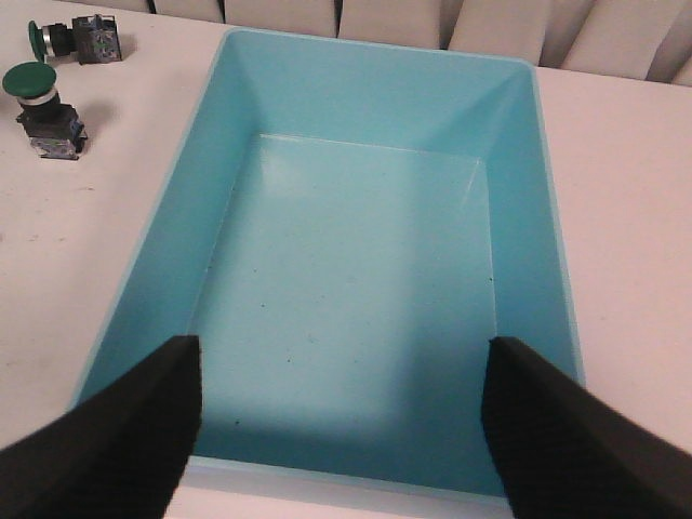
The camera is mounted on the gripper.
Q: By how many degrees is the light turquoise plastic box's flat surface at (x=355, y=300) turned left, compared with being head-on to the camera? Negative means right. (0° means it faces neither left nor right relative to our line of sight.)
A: -5
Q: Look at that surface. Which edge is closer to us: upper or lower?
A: the lower edge
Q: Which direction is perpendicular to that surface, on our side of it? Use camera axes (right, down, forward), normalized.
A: (0.06, -0.56, -0.83)
